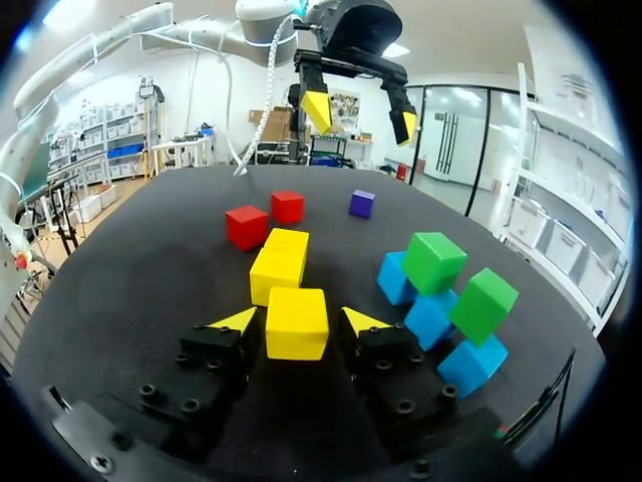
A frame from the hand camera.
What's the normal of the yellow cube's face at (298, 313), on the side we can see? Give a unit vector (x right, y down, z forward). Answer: (0.12, -0.85, -0.51)
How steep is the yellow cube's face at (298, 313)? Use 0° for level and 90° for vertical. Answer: 1 deg
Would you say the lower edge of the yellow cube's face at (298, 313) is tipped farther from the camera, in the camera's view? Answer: no
